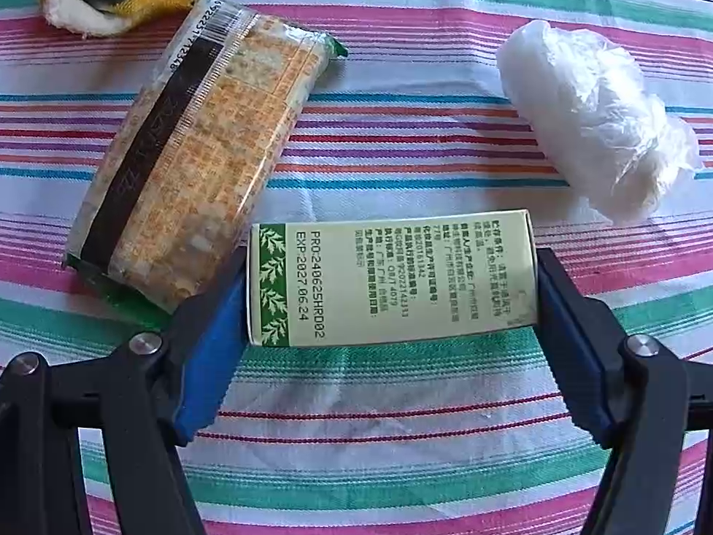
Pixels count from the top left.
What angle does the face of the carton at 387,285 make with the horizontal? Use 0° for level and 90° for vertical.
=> 5°
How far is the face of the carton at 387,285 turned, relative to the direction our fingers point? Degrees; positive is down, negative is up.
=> -38
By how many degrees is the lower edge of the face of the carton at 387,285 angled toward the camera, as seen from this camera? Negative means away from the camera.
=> 4
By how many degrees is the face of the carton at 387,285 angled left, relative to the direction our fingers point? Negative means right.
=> -3
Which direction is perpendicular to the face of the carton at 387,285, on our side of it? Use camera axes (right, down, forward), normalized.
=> [-0.04, -0.10, -0.99]
